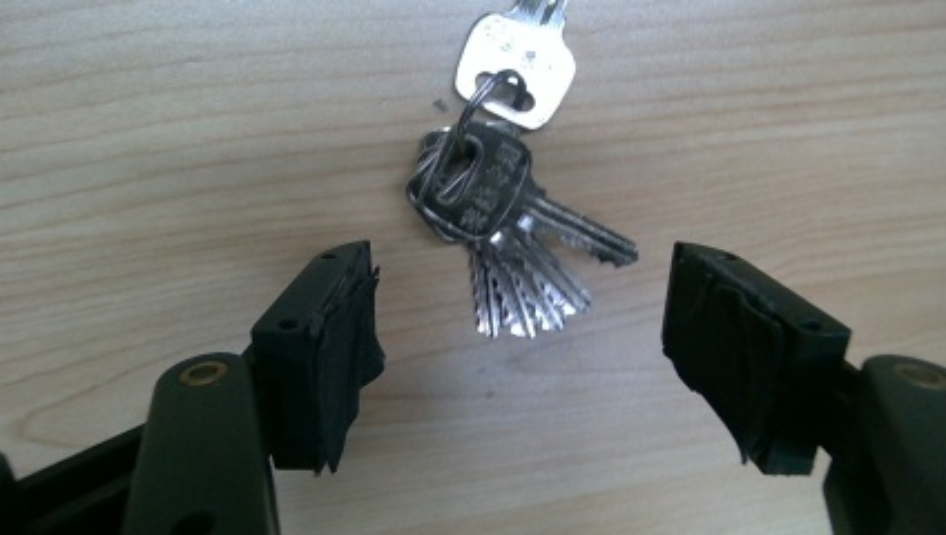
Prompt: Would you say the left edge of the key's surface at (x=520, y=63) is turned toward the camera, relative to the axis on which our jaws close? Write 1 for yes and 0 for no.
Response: 1

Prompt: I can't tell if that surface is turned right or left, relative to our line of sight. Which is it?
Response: right

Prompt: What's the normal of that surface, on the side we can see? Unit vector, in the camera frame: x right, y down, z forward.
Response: x=0.14, y=0.28, z=-0.95

